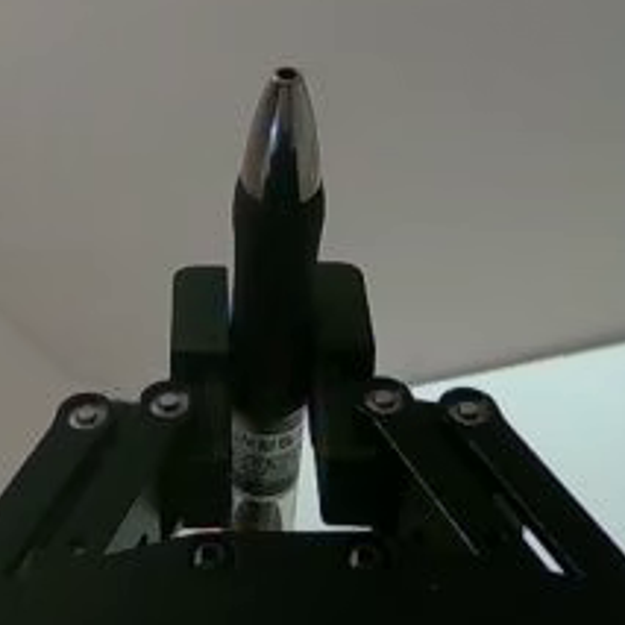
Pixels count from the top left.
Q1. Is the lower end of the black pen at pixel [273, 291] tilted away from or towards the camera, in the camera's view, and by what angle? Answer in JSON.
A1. {"direction": "away", "degrees": 36}

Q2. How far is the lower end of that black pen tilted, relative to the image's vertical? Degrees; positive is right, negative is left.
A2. -5

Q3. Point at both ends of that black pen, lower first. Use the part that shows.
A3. [254, 530] and [291, 68]

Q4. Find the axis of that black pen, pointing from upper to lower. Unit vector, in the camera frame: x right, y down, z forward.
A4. x=-0.09, y=0.81, z=0.57

